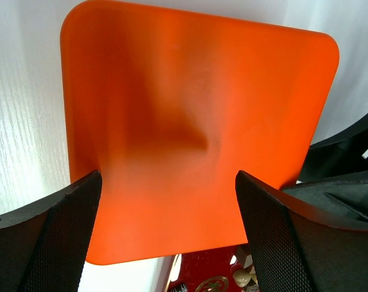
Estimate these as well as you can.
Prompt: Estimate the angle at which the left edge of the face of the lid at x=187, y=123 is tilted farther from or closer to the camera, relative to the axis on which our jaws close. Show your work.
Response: Normal (right, down, forward): [0.33, 0.41, -0.85]
Line between the fingertips: [1.00, 0.00, 0.06]
Result: closer by 16°

